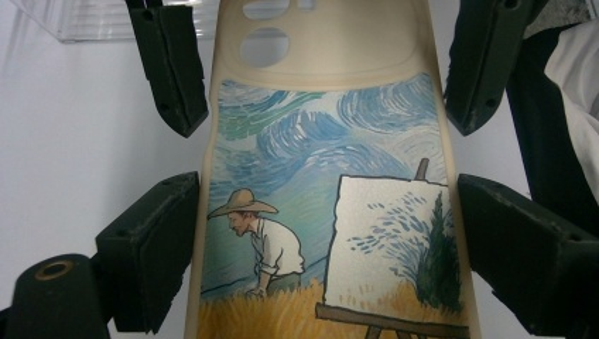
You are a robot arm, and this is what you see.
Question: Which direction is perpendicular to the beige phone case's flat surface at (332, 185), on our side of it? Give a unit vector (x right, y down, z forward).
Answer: x=0.02, y=-0.32, z=-0.95

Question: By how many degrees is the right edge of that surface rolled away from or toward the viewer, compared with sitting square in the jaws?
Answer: Away by 1°

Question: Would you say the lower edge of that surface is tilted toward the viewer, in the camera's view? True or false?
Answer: True

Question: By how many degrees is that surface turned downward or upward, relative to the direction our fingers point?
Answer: Up by 36°

